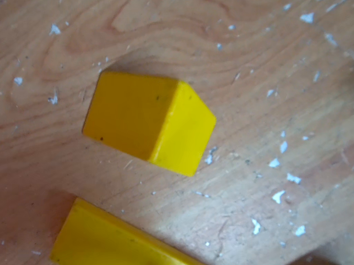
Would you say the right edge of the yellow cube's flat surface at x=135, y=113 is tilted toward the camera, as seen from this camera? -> Yes
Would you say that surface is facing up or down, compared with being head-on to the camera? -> Up
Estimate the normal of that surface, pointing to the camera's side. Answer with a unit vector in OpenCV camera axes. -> (-0.39, -0.25, -0.88)
